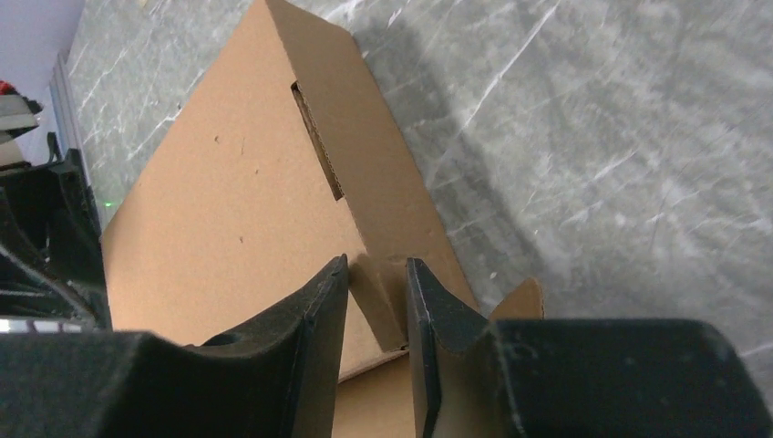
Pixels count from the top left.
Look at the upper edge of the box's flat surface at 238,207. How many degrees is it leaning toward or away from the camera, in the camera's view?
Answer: 3 degrees away
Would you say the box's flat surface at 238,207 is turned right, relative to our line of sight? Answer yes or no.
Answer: No
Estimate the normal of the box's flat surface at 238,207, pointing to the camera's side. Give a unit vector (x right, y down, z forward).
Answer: (-0.61, -0.01, -0.79)
